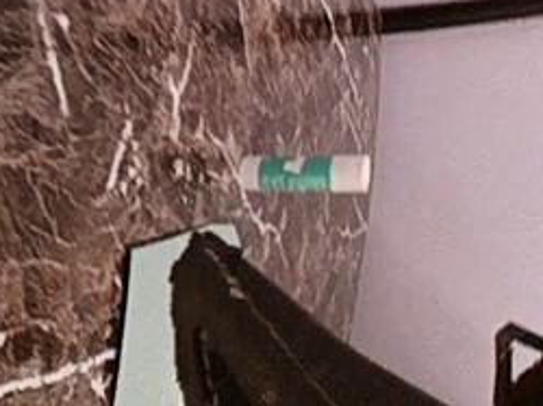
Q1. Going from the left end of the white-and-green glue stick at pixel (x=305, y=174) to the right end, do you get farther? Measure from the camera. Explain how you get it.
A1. Ends: right (x=370, y=174); left (x=239, y=173)
Axis, left to right (right, down, forward): x=0.94, y=0.07, z=-0.33
Result: no

